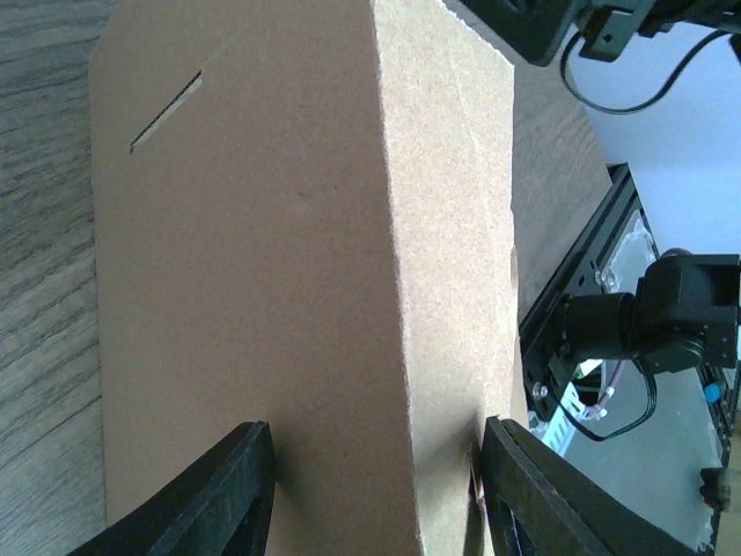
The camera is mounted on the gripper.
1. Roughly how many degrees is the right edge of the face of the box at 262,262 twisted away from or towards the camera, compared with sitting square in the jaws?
Towards by 45°.
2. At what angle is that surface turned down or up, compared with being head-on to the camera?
0°.
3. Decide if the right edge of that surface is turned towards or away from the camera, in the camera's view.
Towards.
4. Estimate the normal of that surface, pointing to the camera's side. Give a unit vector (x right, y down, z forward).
[-0.72, 0.02, -0.69]
